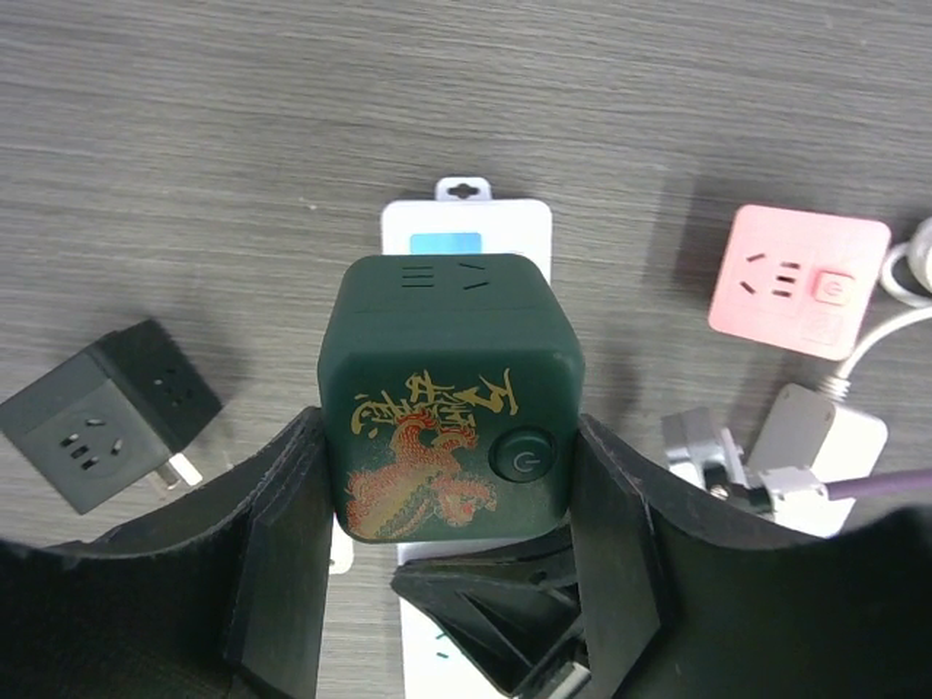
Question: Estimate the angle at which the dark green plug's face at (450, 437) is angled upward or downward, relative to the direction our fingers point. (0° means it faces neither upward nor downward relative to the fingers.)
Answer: Upward by 24°

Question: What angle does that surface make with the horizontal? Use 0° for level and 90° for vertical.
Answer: 12°

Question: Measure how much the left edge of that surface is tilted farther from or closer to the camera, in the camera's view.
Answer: Closer to the camera by 4°

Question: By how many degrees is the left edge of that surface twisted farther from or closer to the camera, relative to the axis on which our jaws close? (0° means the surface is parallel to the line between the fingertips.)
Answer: Closer to the camera by 4°

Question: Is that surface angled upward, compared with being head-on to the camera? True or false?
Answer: False

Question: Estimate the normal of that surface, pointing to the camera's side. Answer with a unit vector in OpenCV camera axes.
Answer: x=0.08, y=0.43, z=-0.90

